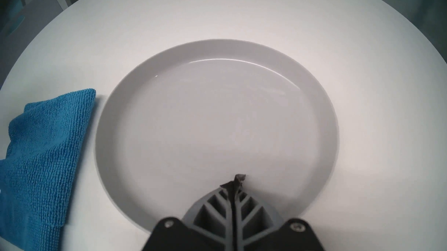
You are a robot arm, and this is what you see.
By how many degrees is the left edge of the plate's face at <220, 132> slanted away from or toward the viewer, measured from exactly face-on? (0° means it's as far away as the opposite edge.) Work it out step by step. Normal (right, down, forward): (-0.02, -0.54, -0.84)
Result: away by 2 deg
